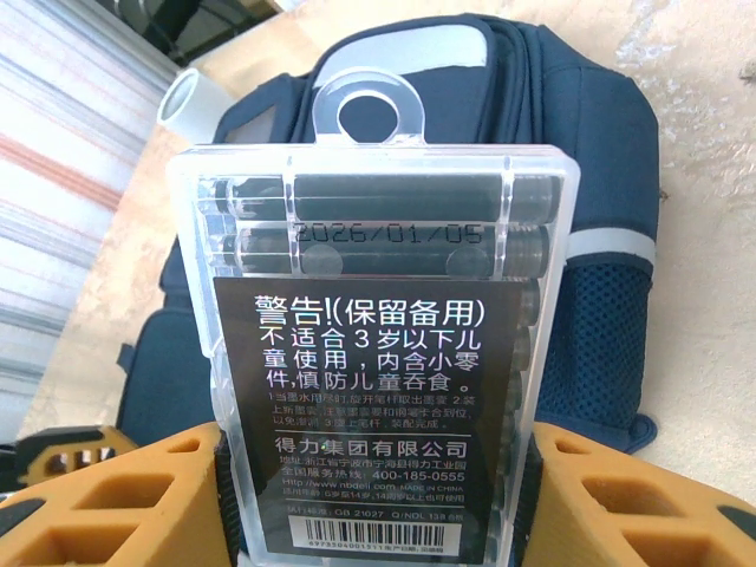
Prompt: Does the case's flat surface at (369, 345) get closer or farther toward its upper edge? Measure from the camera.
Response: closer

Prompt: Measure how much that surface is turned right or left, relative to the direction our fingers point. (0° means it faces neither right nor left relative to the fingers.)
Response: 4 degrees left

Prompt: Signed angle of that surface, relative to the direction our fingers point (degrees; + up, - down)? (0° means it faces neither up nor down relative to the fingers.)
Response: 5

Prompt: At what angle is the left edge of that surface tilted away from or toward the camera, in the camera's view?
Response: 6 degrees away from the camera

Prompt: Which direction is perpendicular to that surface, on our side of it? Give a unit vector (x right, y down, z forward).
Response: [-0.07, 0.38, -0.92]

